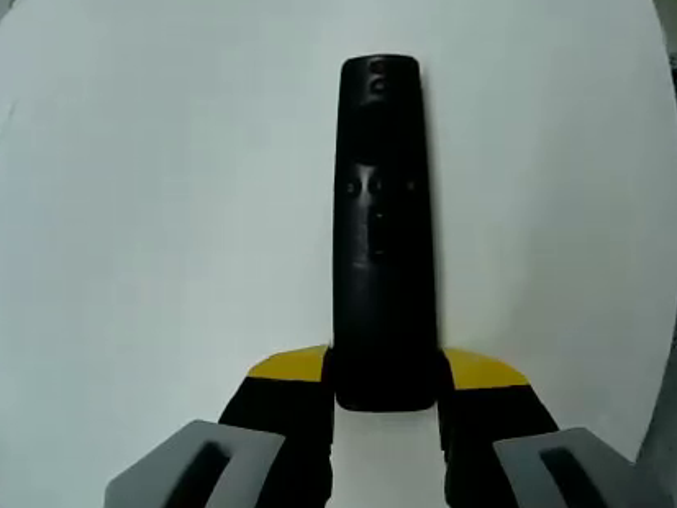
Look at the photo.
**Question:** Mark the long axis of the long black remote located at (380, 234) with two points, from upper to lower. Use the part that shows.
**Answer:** (380, 55) and (382, 412)

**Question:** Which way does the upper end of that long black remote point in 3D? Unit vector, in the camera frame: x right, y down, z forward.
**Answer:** (0.02, -0.99, 0.11)

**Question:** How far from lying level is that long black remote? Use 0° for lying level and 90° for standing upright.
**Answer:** 2 degrees

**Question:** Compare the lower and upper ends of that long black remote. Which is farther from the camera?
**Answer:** upper

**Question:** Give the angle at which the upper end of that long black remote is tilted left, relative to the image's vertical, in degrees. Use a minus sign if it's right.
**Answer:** 0

